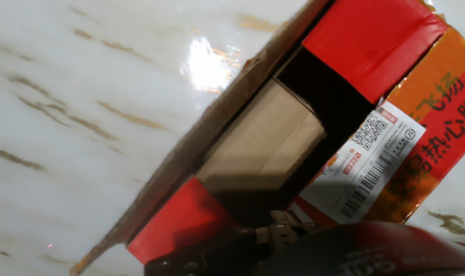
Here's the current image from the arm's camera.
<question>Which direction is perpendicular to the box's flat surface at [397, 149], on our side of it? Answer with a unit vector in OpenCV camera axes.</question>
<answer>(0.13, 0.12, -0.98)</answer>
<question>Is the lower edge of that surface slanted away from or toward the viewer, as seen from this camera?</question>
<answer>away from the viewer</answer>
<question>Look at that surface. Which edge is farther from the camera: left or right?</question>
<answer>the right edge</answer>
